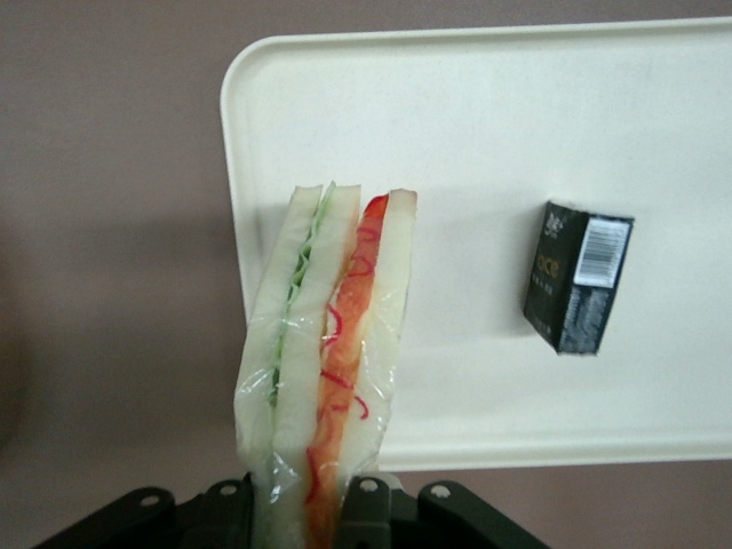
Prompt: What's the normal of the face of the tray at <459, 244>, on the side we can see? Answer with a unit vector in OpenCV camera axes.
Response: (-0.01, 0.27, -0.96)

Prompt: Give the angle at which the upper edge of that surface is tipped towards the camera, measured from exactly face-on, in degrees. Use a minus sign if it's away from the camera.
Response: 12

